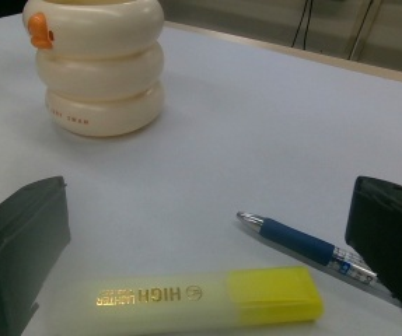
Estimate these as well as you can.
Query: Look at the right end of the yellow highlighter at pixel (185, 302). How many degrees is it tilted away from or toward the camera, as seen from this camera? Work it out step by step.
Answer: Ends: right (320, 295); left (51, 307)
Axis, left to right (right, down, forward): (0.99, -0.02, 0.13)
Result: away by 4°
